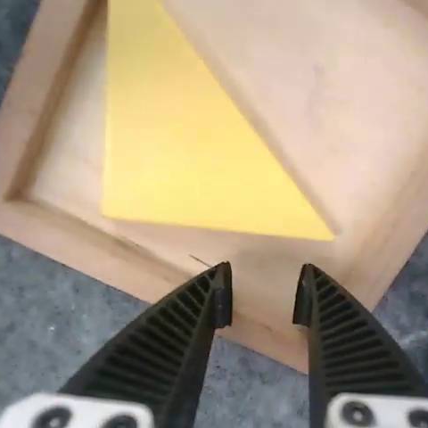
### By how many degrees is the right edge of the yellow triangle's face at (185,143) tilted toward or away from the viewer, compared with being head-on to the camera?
toward by 6°

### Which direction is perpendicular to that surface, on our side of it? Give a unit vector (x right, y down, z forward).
x=-0.03, y=0.24, z=-0.97

